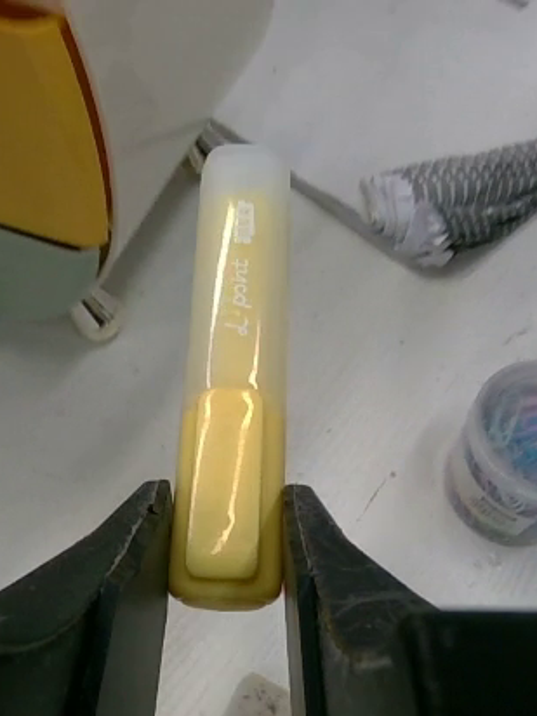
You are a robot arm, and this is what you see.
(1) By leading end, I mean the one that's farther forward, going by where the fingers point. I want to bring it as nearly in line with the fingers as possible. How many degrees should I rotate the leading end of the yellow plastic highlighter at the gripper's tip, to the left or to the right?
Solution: turn it 1° to the left
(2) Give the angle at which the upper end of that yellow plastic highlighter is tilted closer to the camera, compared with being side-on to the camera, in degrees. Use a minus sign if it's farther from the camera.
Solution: -33
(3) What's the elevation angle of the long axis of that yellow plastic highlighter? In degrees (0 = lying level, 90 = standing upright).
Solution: 2°
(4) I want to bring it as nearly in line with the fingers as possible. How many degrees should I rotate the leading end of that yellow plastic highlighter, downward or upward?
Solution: turn it 13° downward
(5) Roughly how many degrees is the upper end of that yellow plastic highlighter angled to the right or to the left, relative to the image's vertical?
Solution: 3° to the right
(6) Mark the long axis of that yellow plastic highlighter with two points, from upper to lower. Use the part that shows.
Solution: column 245, row 146 and column 222, row 609
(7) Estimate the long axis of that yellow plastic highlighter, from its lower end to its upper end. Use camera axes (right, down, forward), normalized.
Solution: [0.02, -0.85, 0.52]
